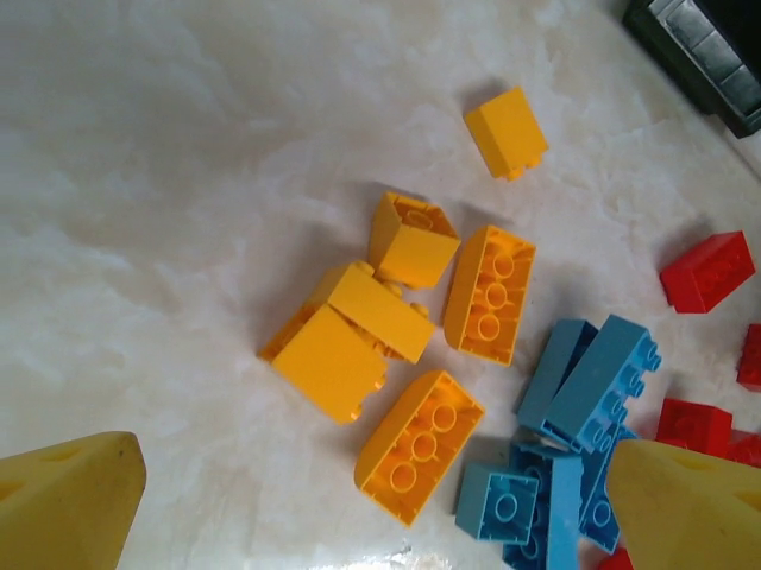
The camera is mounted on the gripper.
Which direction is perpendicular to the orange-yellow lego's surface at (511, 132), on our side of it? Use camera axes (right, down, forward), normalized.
(0.35, -0.01, -0.94)
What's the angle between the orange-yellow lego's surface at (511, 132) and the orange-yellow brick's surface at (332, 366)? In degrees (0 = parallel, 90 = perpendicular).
6°.
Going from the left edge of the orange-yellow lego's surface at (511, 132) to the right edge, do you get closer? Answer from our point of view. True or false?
False.
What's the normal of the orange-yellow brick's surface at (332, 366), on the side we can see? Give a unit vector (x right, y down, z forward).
(0.43, -0.06, -0.90)
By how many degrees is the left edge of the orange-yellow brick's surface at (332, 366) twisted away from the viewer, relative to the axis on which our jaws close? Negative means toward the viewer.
-25
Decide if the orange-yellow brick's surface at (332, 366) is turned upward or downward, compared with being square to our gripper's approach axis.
Upward.
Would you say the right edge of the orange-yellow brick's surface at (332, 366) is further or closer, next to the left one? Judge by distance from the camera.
Further.
